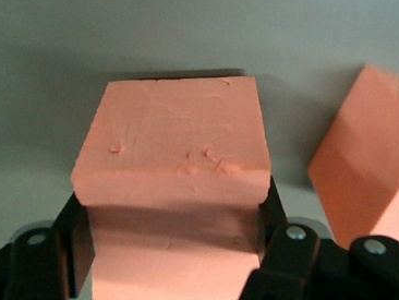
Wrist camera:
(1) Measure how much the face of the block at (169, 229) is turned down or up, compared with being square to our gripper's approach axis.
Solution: 17 deg down.
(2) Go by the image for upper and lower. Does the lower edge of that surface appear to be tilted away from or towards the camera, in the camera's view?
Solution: Away.
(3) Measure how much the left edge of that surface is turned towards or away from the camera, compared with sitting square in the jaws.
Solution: 2 deg away.
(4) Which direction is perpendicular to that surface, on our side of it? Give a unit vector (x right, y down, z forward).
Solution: [-0.03, 0.62, -0.79]
